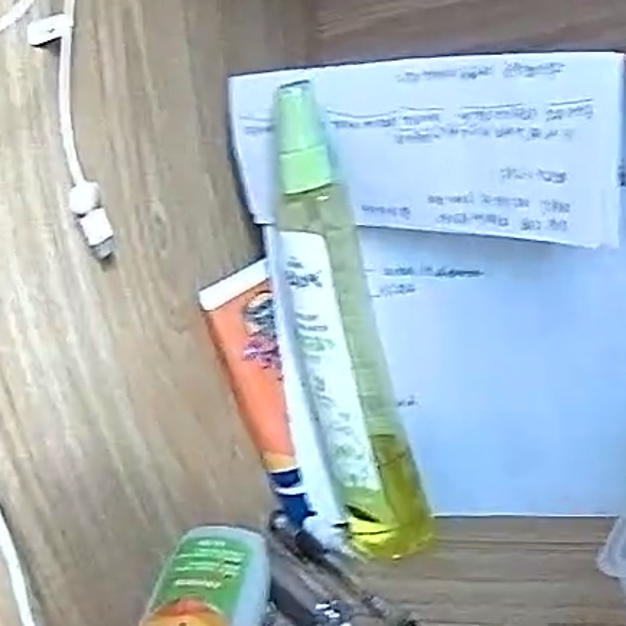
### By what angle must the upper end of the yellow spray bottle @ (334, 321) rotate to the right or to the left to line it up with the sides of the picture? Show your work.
Ends: upper (292, 81); lower (402, 556)
Result: turn it 13° right

